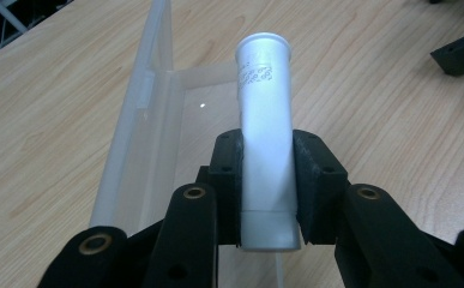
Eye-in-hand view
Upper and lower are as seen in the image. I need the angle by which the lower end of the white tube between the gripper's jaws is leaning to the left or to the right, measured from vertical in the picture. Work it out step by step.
Ends: lower (269, 251); upper (263, 32)
Result: 2 deg right.
